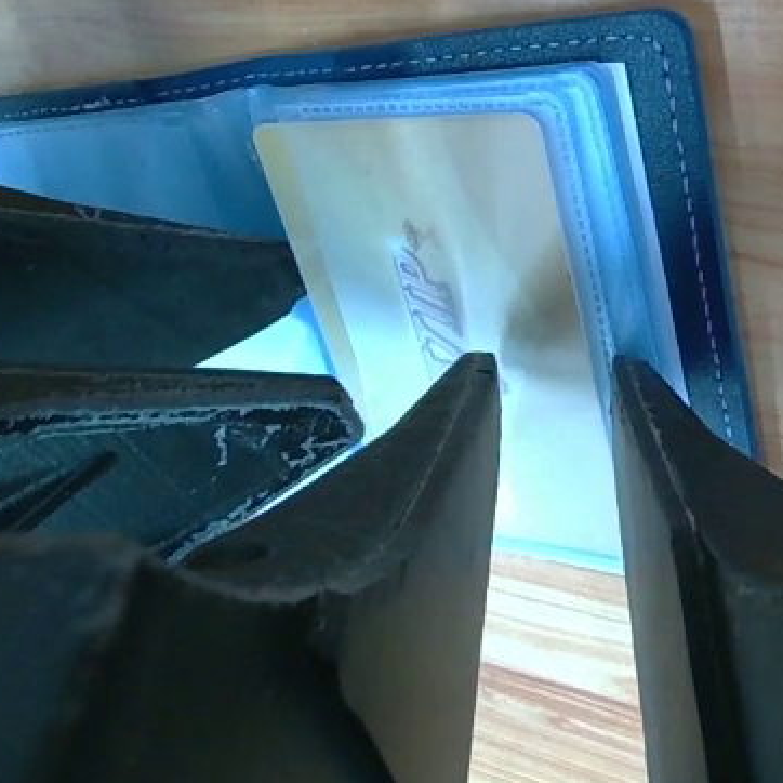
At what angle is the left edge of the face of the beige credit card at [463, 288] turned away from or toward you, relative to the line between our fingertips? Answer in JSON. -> {"direction": "away", "degrees": 24}
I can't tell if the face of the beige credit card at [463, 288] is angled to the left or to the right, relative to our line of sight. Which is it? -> Left
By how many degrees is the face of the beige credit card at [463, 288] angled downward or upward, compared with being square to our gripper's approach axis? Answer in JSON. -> {"direction": "up", "degrees": 18}
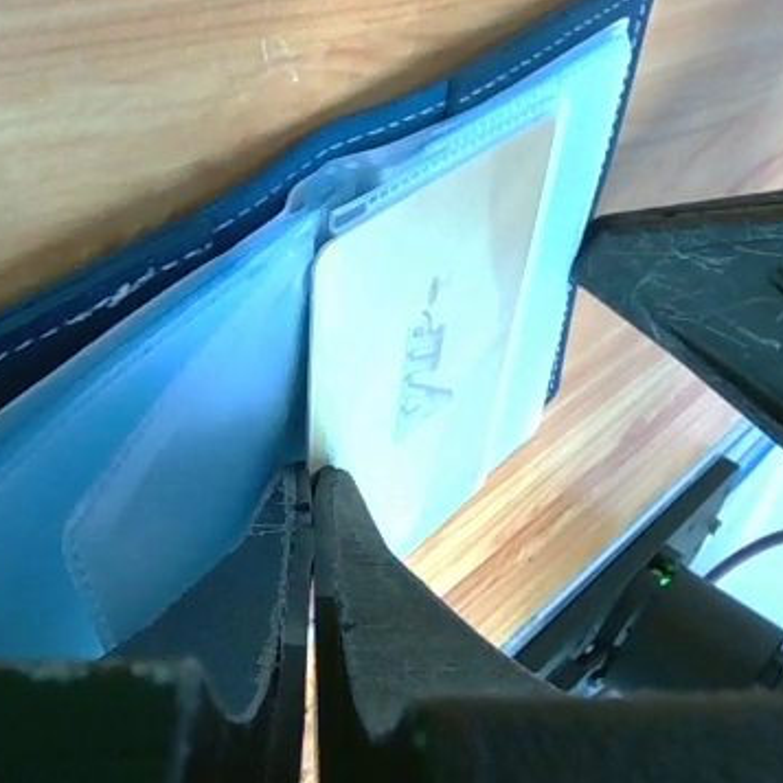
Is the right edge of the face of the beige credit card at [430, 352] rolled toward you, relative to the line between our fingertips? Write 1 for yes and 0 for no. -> 0
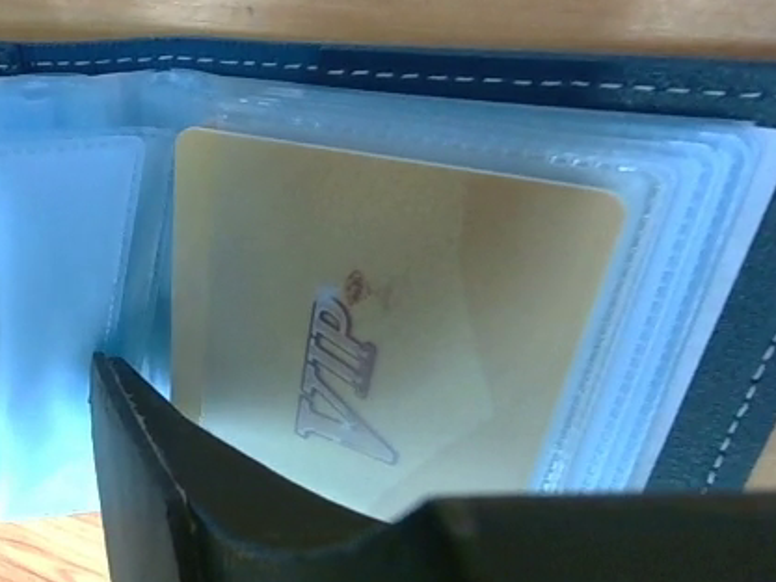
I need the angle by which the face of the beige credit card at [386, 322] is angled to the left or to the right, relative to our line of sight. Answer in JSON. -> {"direction": "left", "degrees": 13}
